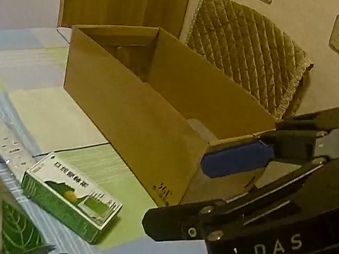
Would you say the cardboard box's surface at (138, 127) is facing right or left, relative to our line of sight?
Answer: Left
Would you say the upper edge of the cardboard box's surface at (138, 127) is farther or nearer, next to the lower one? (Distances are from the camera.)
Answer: Nearer
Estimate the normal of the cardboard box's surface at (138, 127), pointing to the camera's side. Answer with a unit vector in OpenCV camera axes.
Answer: (-0.72, 0.14, -0.68)
